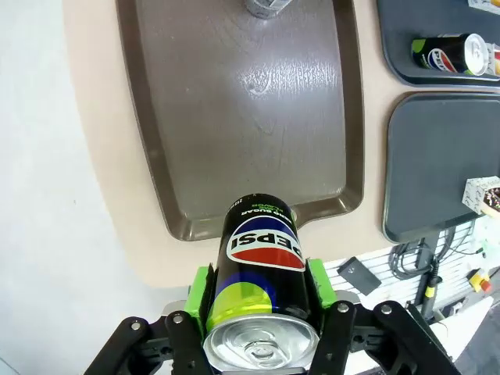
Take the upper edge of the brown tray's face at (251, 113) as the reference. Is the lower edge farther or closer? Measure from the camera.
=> Farther.
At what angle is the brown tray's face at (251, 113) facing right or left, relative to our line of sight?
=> Right by 6°.
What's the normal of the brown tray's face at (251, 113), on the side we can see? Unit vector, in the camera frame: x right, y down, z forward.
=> (0.10, 0.40, -0.91)
